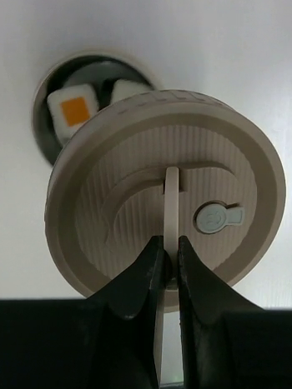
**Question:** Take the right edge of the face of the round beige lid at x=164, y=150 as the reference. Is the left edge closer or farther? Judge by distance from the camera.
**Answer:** Closer

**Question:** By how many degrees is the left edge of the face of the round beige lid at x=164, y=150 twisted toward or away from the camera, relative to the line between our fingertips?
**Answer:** Toward by 11°

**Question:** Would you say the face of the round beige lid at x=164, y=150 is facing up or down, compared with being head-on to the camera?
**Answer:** Down

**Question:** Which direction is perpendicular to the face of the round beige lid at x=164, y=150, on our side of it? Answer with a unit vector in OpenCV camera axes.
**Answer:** (0.11, 0.44, -0.89)

